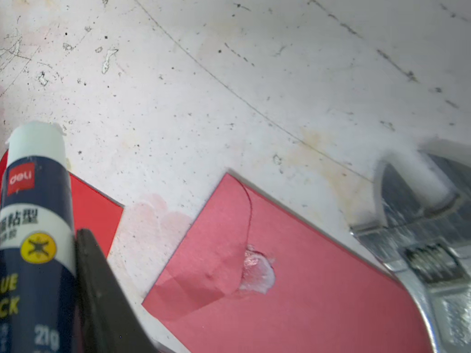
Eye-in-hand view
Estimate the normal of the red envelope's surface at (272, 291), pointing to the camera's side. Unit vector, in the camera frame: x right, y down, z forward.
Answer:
[-0.05, 0.18, -0.98]
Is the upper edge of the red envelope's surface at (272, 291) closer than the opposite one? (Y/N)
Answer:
Y
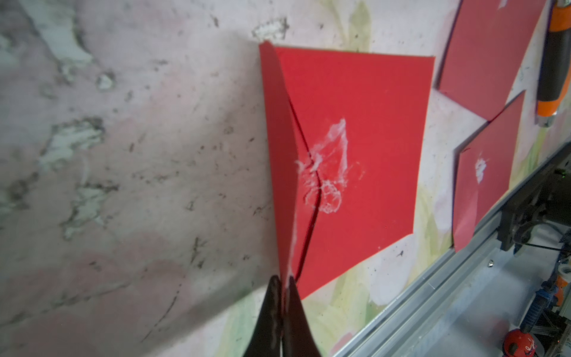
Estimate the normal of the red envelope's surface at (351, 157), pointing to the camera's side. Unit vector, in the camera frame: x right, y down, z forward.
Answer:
[0.48, 0.28, -0.83]
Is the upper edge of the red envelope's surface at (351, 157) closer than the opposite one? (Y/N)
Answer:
Y
